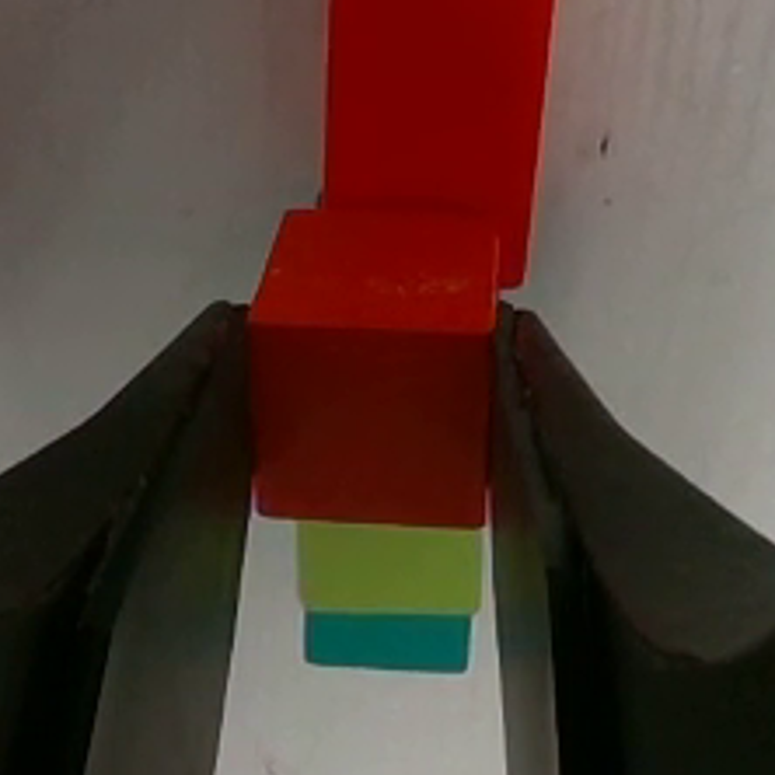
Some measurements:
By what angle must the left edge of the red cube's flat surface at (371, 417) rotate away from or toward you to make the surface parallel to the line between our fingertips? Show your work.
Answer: Normal (right, down, forward): x=-0.04, y=0.55, z=-0.83
Line between the fingertips: x=1.00, y=0.01, z=-0.03
Result: 0 deg
